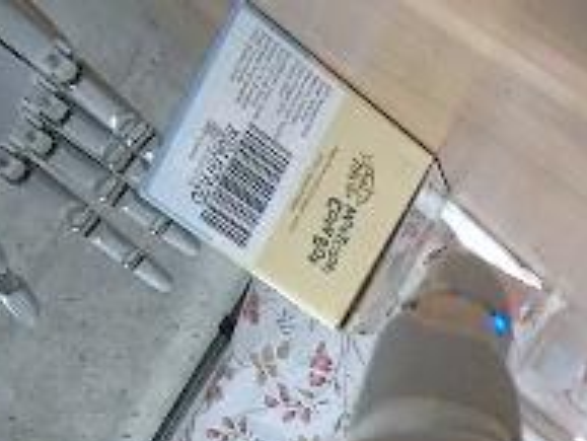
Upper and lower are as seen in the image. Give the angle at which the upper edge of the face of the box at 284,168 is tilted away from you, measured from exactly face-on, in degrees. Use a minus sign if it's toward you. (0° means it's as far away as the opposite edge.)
-4

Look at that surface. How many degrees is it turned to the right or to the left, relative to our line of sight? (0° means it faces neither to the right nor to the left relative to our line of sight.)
Left by 30 degrees

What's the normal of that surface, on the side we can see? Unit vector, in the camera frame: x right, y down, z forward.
(-0.50, 0.11, -0.86)

